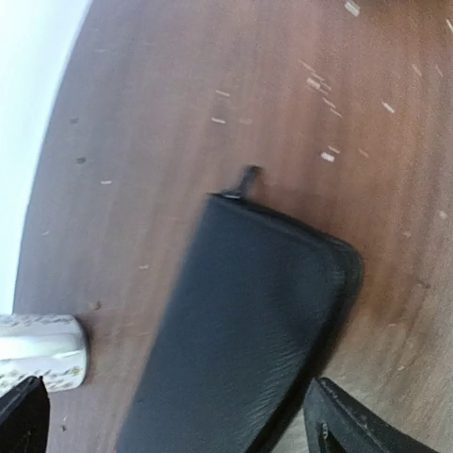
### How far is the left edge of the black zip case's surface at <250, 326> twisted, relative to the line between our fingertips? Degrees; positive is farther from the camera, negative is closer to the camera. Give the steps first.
Normal (right, down, forward): [-0.61, -0.18, -0.77]
Line between the fingertips: [0.99, 0.01, 0.16]
Result: 46

